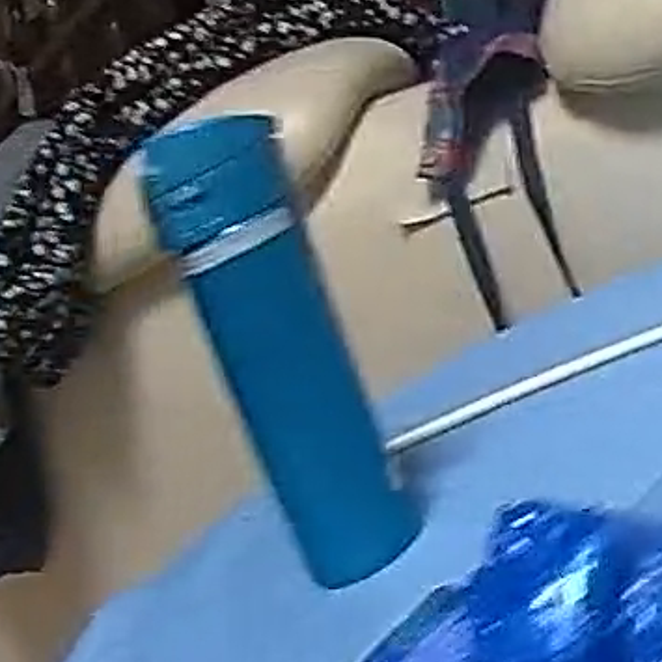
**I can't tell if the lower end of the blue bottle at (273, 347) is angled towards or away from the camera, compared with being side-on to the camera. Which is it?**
away

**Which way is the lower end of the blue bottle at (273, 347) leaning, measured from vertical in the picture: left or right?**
right

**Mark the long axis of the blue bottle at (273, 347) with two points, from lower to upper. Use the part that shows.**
(372, 573) and (195, 115)

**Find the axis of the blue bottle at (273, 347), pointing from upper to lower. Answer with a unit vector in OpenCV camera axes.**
x=0.39, y=0.90, z=0.21

